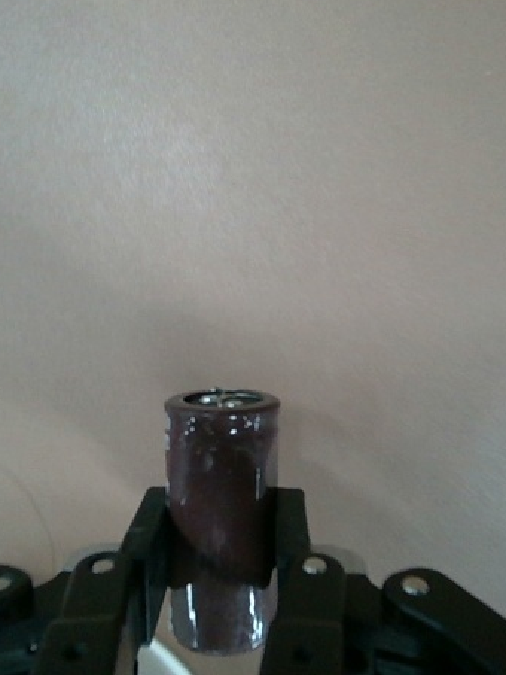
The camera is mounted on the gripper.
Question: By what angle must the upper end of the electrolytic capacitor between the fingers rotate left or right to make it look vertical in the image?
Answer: turn it left by 1 degree

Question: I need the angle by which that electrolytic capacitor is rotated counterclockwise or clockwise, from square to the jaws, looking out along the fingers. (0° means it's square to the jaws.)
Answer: clockwise by 2 degrees

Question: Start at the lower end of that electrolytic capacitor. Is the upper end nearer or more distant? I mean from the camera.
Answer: nearer

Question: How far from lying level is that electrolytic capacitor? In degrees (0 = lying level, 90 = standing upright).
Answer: 2 degrees

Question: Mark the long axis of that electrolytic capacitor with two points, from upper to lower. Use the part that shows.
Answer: <223, 389> and <219, 653>

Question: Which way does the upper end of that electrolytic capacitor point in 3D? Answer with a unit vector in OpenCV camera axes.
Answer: x=0.02, y=-1.00, z=-0.08

